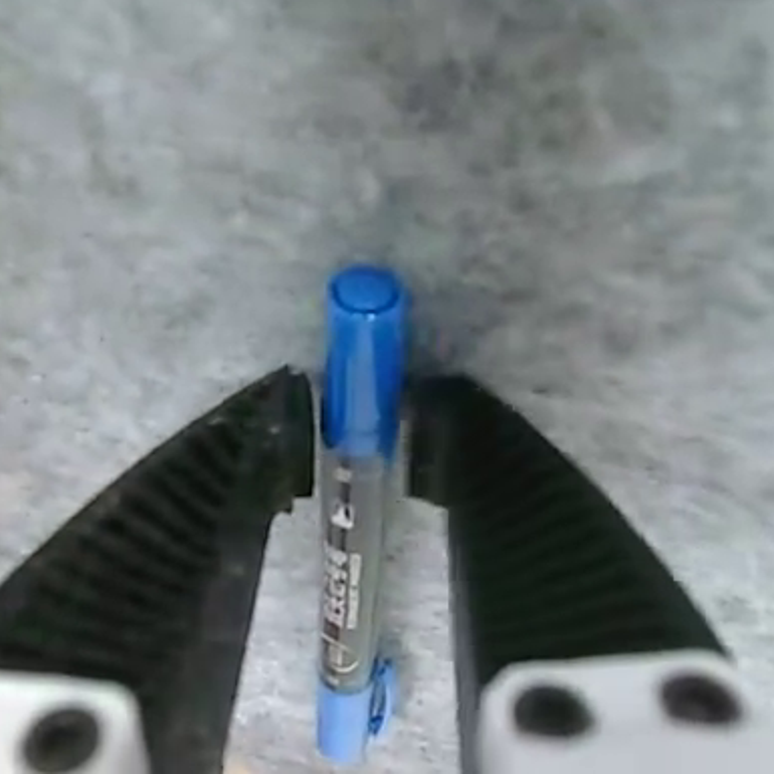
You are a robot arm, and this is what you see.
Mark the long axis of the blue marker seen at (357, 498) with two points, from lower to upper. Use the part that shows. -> (343, 763) and (369, 266)
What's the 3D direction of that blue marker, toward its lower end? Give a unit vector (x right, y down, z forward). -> (-0.05, 0.69, 0.73)
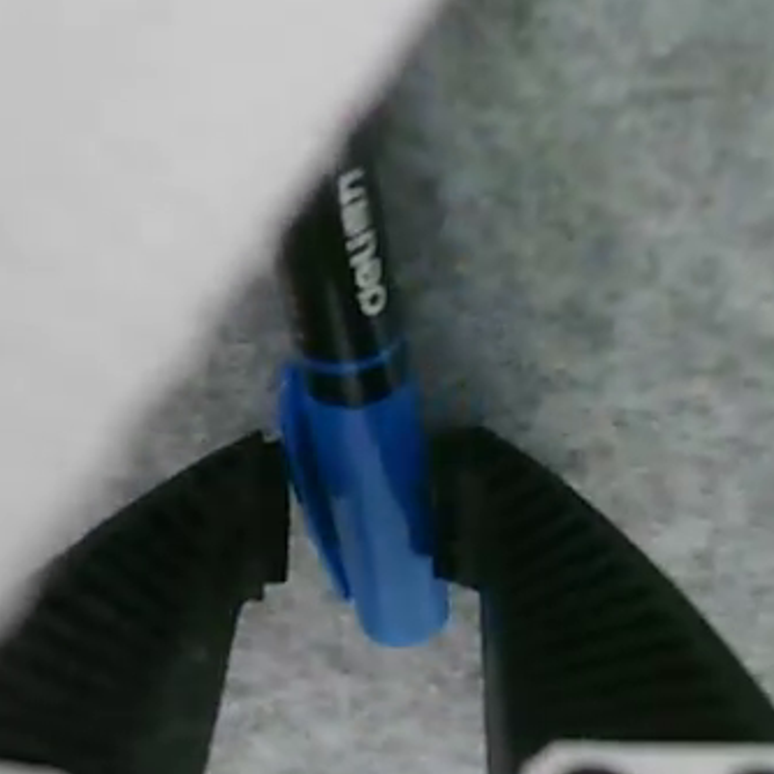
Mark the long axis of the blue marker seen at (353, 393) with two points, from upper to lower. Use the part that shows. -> (323, 153) and (385, 648)
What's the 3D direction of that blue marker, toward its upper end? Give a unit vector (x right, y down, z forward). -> (-0.08, -0.76, -0.64)
